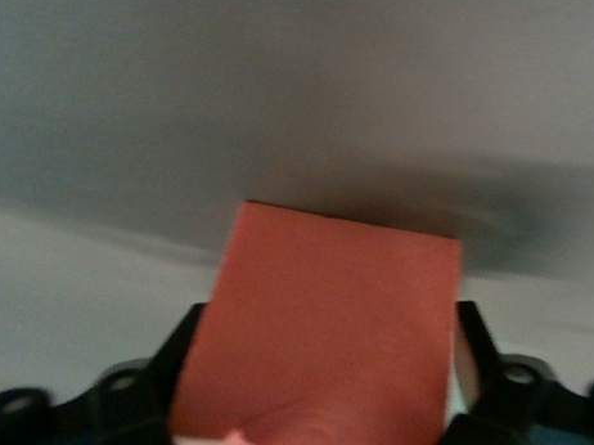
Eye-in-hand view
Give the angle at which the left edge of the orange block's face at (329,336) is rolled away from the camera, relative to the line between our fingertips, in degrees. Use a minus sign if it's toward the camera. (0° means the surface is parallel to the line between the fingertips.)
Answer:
-5
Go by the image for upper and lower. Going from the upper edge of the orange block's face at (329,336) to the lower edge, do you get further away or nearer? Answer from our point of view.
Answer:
nearer
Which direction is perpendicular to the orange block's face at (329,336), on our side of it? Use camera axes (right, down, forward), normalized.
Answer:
(-0.03, -0.51, -0.86)
